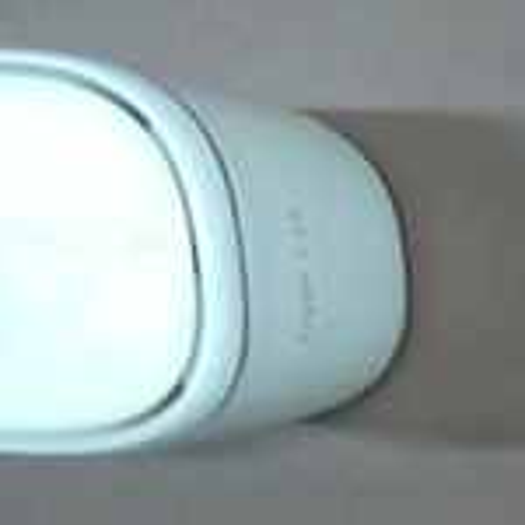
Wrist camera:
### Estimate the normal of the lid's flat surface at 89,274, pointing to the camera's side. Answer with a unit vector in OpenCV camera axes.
x=-0.49, y=0.07, z=-0.87

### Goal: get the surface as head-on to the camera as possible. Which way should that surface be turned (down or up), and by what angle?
turn it 6 deg up

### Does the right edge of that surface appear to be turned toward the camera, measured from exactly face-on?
yes

